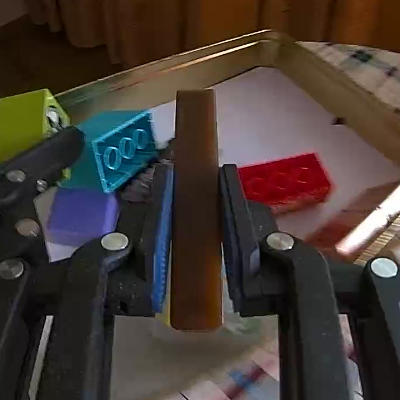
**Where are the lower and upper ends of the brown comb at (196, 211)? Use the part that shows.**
(196, 330) and (197, 89)

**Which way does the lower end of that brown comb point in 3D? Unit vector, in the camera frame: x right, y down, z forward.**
(0.00, 0.95, -0.31)

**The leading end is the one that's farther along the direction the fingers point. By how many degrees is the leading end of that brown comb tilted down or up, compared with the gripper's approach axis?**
38° up

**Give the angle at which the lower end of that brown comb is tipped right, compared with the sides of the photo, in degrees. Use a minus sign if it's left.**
0

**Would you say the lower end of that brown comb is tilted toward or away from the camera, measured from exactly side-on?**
Toward

